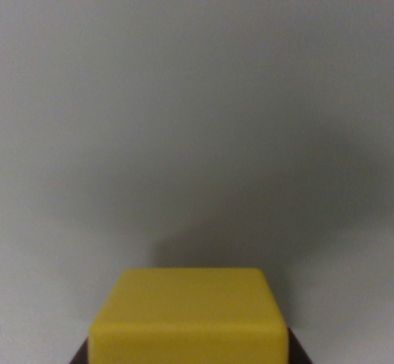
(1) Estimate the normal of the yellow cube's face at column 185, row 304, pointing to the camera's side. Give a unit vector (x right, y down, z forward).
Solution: [-0.01, -0.99, -0.13]
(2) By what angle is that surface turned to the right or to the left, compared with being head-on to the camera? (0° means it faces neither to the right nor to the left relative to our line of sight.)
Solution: To the left by 2 degrees
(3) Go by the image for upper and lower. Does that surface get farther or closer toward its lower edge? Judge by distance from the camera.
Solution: Closer
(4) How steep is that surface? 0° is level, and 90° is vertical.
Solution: 89 degrees
